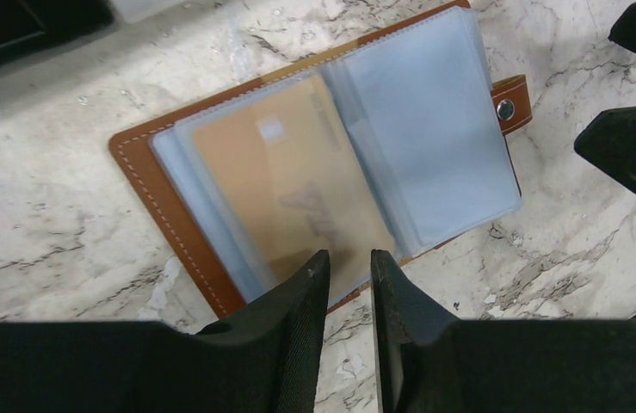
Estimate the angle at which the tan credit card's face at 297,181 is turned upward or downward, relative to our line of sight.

down by 6 degrees

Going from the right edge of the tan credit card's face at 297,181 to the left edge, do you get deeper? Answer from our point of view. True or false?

false

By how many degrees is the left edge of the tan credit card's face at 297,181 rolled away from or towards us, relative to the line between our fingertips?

towards by 23 degrees

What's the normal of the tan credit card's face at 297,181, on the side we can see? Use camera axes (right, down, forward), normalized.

x=0.29, y=0.16, z=-0.94

